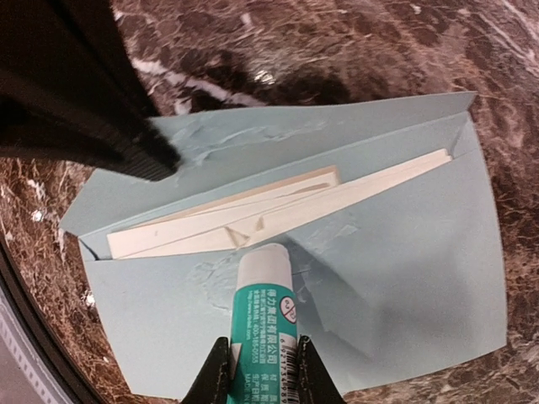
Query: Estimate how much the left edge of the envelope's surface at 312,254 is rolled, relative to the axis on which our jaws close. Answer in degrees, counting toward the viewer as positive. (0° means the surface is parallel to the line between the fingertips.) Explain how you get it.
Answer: Normal (right, down, forward): x=-0.25, y=0.05, z=-0.97
Line between the fingertips: x=1.00, y=-0.01, z=0.02
Result: -15
